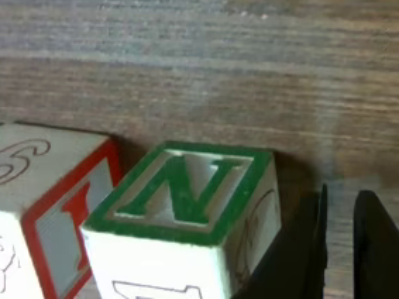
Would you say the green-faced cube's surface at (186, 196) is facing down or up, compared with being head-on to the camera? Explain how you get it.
Normal (right, down, forward): (-0.15, -0.83, -0.54)
Result: up
